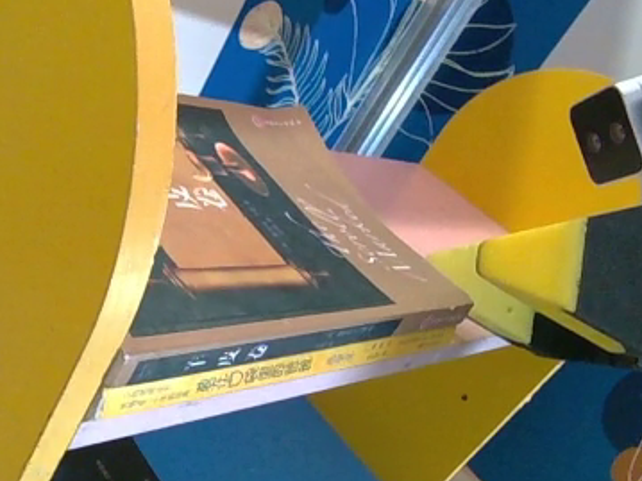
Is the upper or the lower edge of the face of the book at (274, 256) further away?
upper
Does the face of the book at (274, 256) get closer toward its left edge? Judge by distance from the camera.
yes
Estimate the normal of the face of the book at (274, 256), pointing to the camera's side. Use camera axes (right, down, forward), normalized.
x=0.54, y=-0.74, z=-0.40
